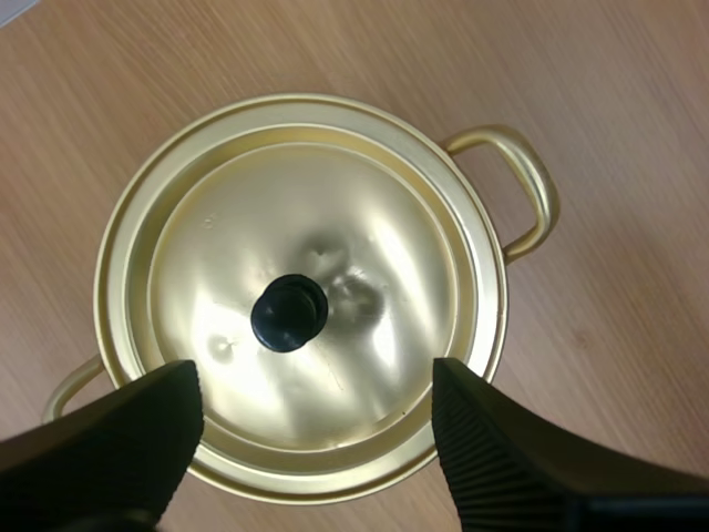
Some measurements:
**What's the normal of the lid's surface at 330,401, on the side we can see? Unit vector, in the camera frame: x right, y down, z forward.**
x=-0.06, y=0.03, z=-1.00

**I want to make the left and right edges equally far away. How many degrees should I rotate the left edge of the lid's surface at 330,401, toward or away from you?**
turn it 7° toward me

